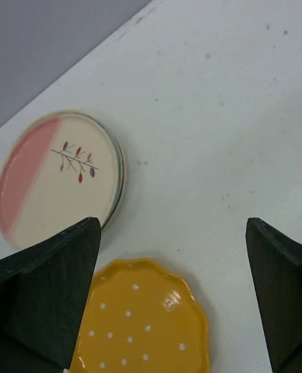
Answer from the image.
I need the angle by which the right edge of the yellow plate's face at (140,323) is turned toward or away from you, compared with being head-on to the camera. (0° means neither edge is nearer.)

26° toward

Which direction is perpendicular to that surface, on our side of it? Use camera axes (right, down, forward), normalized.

(-0.40, -0.22, -0.89)

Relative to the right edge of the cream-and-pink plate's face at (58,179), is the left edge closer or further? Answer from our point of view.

Further

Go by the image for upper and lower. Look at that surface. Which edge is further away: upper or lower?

Upper

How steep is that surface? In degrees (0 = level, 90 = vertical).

3°

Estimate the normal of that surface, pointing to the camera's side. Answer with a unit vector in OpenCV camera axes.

(-0.44, -0.19, -0.88)

